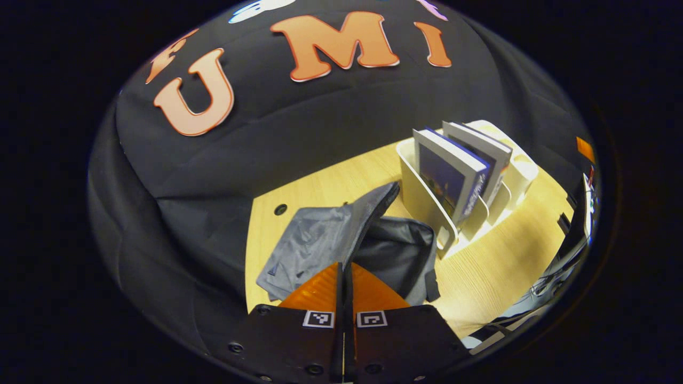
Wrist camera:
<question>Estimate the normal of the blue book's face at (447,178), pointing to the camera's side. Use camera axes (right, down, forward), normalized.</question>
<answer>(-0.93, 0.36, 0.00)</answer>
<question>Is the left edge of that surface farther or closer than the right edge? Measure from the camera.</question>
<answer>farther</answer>
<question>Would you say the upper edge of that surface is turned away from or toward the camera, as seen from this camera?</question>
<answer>toward</answer>
